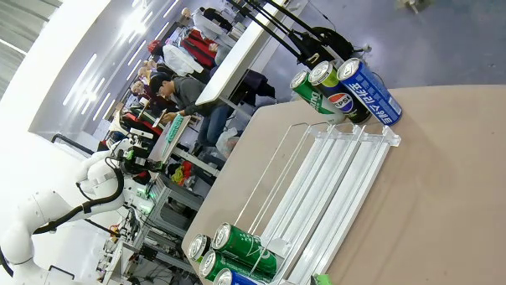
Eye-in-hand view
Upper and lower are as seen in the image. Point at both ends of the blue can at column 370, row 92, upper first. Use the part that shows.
column 342, row 64 and column 397, row 121
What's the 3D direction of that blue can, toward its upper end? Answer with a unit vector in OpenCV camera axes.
[-0.79, -0.54, -0.30]
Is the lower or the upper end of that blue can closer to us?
Upper.
